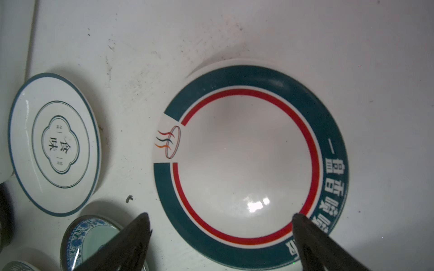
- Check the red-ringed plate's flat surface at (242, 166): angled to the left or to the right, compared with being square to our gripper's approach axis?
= Left
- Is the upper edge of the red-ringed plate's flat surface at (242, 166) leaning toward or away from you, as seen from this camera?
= Toward
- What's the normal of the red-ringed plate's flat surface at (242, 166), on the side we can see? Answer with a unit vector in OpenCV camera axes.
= (-0.27, 0.07, -0.96)
